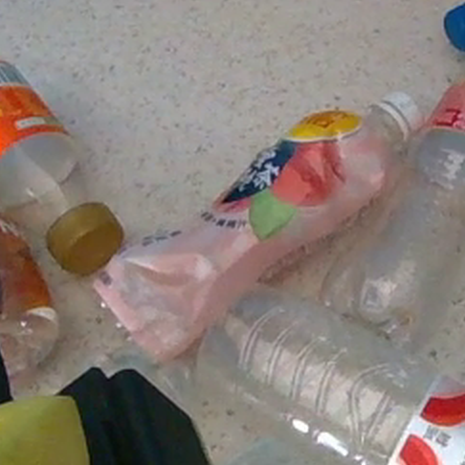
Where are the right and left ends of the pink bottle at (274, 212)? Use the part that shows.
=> (413, 101) and (126, 330)
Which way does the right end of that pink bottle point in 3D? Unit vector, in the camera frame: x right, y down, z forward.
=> [0.77, -0.61, 0.21]
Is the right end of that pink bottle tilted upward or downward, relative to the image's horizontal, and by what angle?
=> 39° up
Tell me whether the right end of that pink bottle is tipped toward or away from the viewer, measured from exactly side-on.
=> Away
